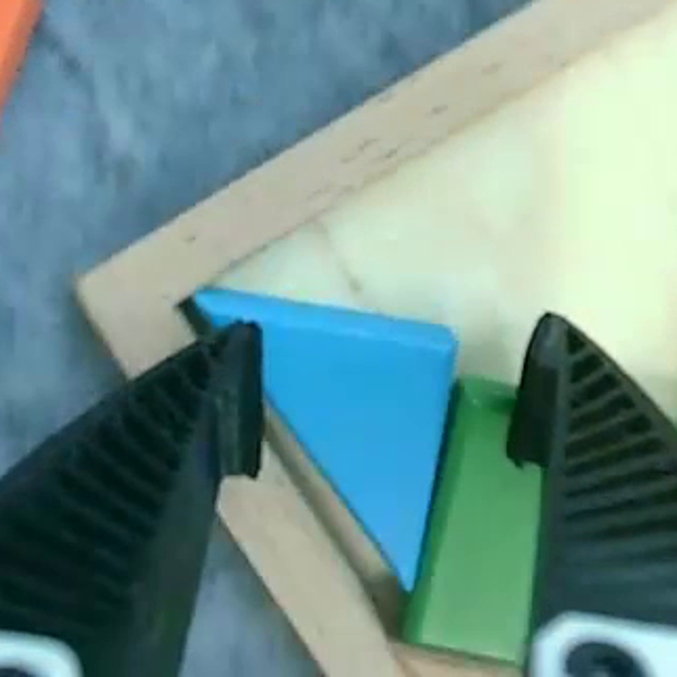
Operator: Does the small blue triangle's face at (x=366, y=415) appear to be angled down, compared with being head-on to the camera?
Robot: Yes.
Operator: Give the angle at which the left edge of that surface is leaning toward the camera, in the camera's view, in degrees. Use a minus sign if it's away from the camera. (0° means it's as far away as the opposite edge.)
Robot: -1
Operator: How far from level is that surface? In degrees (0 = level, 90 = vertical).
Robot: 5°.
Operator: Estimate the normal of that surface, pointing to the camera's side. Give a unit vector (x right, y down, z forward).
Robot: [-0.04, 0.28, -0.96]
